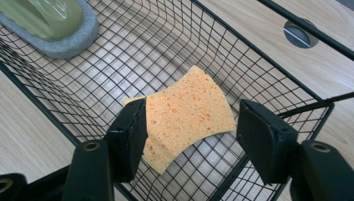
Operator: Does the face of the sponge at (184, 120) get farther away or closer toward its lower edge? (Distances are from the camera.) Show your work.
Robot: Normal (right, down, forward): x=0.06, y=-0.30, z=-0.95
Result: Closer
